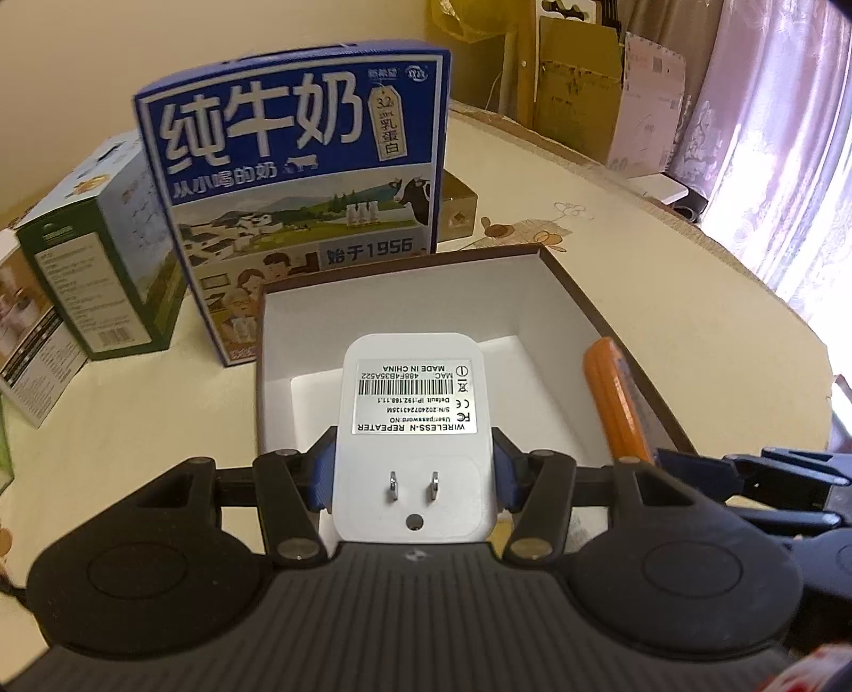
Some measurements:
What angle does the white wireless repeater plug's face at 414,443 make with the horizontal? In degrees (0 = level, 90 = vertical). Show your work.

Normal (right, down, forward): (0.01, -0.51, -0.86)
Up: (0.06, -0.66, -0.75)
Result: 11 deg.

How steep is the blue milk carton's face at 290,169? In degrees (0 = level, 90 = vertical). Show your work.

Normal (right, down, forward): (0.32, 0.70, -0.64)
Up: (0.06, -0.66, -0.75)
Result: 88 deg.

